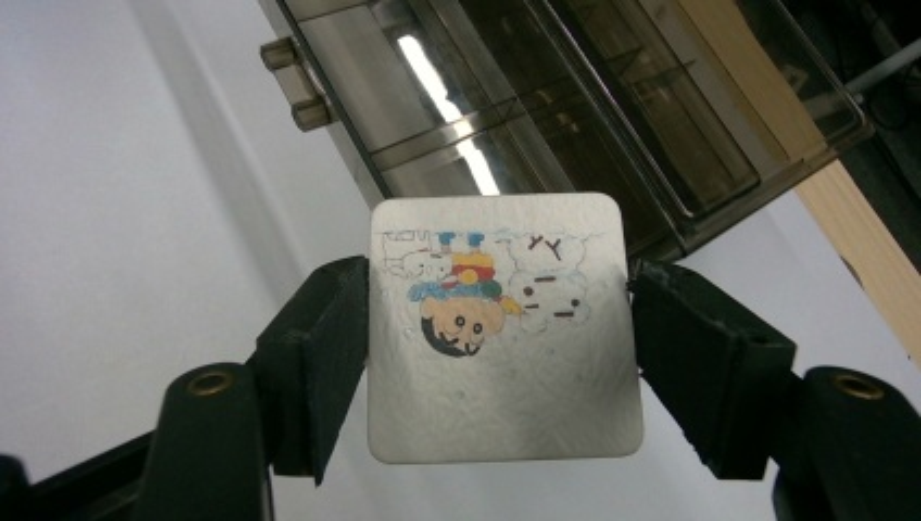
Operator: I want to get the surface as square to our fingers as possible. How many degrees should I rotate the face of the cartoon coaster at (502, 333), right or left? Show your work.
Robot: Normal (right, down, forward): [0.00, -0.18, -0.98]
Fingers: [-0.01, -0.31, 0.95]
Result: 0 deg.
